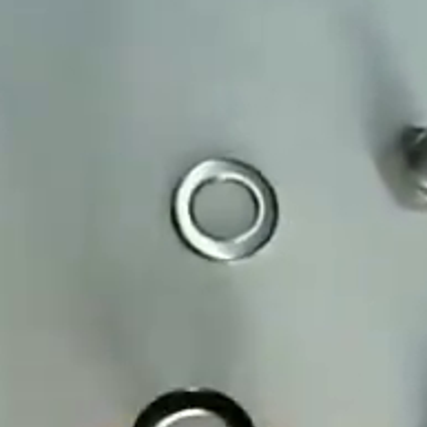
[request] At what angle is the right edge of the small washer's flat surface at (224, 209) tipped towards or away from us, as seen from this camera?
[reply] 6° away from us
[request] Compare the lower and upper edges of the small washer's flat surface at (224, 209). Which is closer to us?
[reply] the lower edge
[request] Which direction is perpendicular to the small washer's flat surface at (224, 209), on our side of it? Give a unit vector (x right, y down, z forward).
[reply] x=0.08, y=-0.31, z=-0.95
